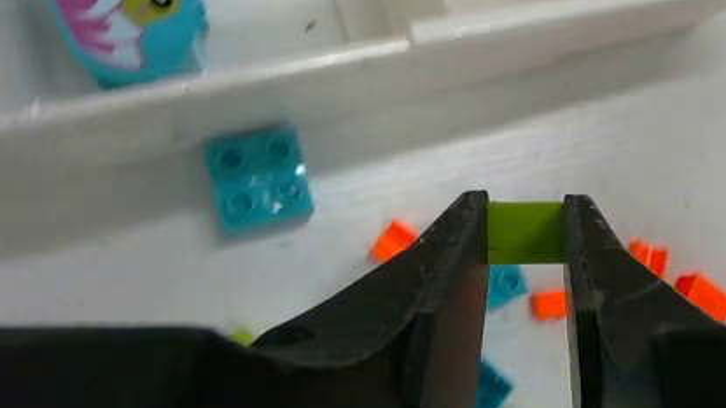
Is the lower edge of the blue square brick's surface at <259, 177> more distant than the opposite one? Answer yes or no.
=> no
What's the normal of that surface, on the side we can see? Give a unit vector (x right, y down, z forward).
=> (0.09, -0.12, -0.99)
